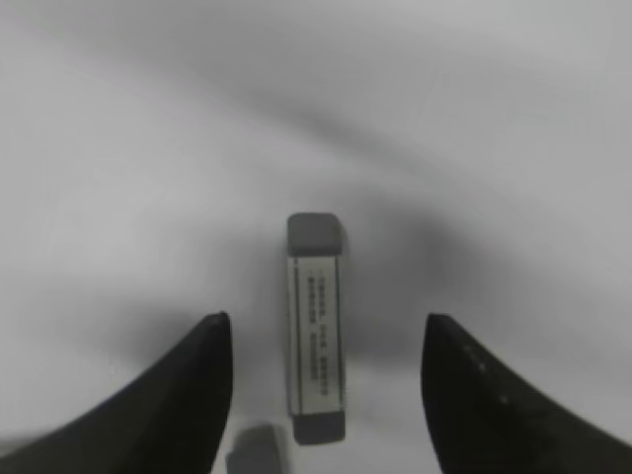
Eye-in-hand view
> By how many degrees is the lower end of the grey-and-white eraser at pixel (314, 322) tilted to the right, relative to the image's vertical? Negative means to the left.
1
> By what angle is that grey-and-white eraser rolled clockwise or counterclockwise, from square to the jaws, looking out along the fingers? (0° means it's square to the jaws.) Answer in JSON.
{"direction": "CCW", "degrees": 2}
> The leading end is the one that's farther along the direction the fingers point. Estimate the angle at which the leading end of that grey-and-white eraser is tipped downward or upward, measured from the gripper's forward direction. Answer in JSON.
{"direction": "up", "degrees": 69}
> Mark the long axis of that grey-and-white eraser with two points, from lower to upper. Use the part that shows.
(317, 443) and (312, 213)
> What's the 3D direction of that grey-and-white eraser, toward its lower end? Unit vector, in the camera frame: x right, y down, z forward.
[0.02, 1.00, 0.04]
